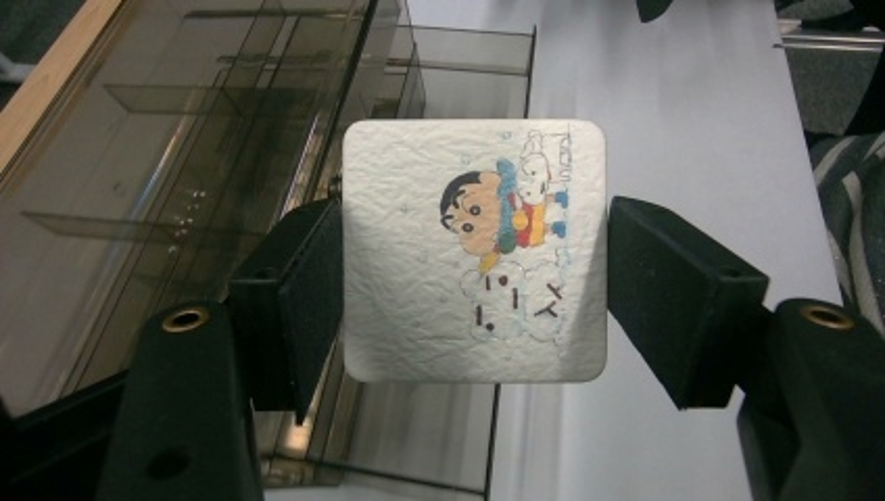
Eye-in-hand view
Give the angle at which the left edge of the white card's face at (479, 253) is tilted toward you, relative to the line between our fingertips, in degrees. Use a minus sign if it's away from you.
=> -3
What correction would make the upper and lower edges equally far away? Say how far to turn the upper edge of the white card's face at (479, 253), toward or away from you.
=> 0 deg
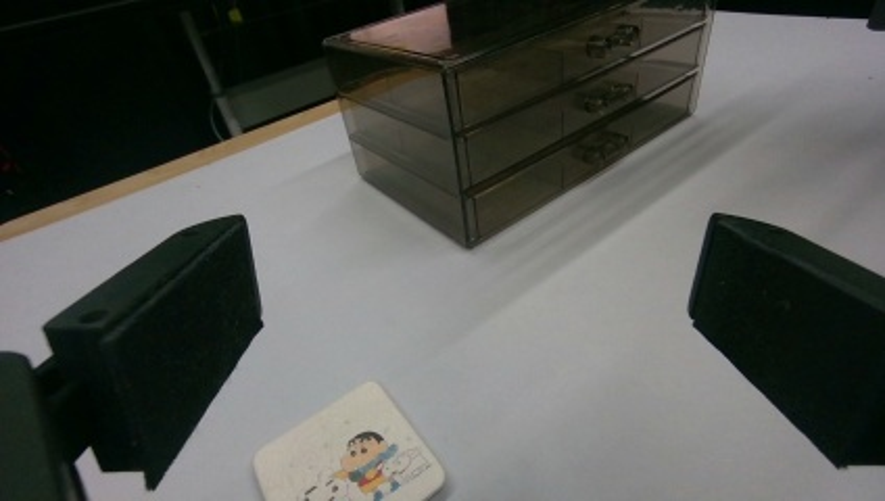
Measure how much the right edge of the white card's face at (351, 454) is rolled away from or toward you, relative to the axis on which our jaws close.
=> 7 deg toward
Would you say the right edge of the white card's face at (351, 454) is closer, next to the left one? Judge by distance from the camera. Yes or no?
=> yes
